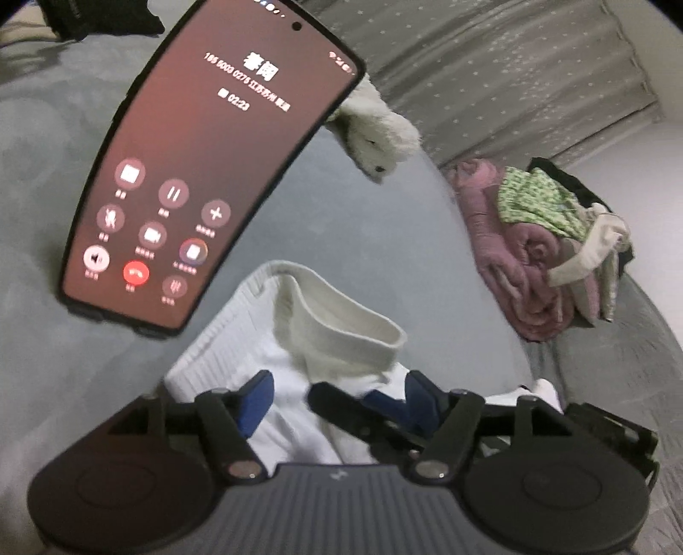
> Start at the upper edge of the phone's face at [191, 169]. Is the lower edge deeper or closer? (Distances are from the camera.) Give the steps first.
Normal (right, down, forward): x=0.42, y=0.59, z=-0.70
Result: Deeper.
